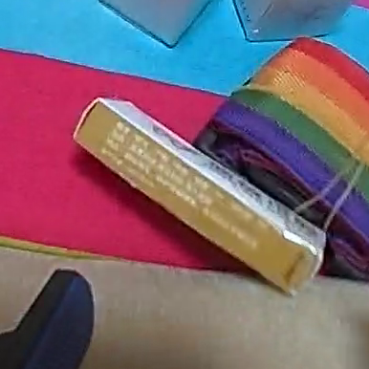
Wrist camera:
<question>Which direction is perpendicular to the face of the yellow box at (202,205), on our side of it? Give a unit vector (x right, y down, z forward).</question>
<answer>(-0.27, 0.11, -0.96)</answer>
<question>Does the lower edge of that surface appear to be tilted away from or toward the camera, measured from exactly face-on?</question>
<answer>away</answer>
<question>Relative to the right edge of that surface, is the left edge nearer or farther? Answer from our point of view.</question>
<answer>farther</answer>
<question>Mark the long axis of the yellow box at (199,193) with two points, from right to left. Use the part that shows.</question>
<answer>(314,276) and (86,107)</answer>
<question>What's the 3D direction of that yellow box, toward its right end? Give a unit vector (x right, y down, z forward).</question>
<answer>(0.79, 0.59, -0.16)</answer>
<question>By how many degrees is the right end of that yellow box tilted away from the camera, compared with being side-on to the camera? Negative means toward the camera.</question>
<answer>-8</answer>
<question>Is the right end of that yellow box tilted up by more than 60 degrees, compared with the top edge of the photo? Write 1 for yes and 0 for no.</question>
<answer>0</answer>
